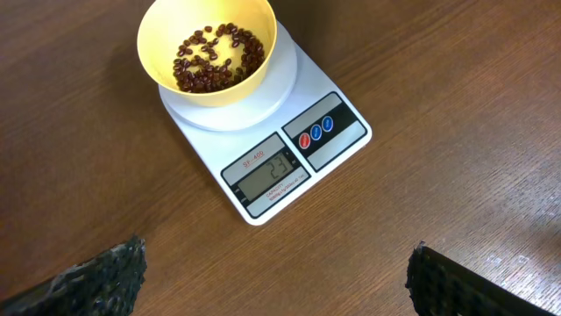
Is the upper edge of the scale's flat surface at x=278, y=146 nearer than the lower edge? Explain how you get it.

Normal (right, down, forward): [0.03, -0.21, -0.98]
Result: No

